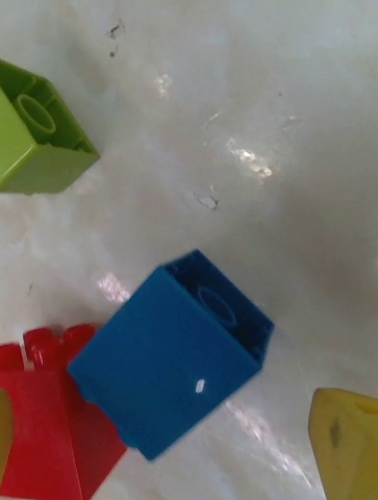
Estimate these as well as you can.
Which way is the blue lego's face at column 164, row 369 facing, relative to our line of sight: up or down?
Down
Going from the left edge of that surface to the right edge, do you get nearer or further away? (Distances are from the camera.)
Nearer
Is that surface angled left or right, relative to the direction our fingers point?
Left
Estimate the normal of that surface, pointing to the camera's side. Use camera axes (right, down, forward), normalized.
(-0.28, 0.09, -0.96)
